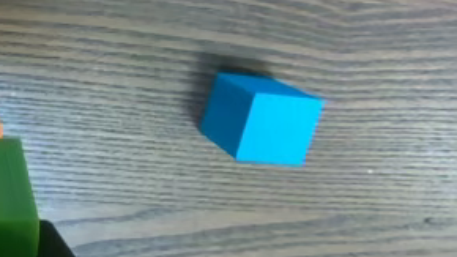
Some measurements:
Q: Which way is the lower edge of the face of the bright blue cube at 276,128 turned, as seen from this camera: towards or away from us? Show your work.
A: Normal (right, down, forward): (0.45, 0.33, -0.83)
Result: away
